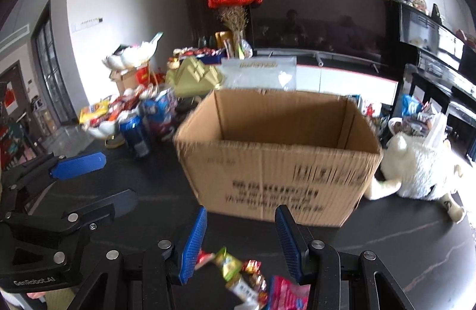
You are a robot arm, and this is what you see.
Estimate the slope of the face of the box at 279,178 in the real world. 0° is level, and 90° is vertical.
87°
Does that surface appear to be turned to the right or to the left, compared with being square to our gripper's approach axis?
left
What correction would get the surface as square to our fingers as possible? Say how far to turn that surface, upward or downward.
turn it up by 30°
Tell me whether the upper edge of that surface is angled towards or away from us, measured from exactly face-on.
towards
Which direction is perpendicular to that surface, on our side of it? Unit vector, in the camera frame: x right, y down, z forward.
x=-0.25, y=0.67, z=-0.70
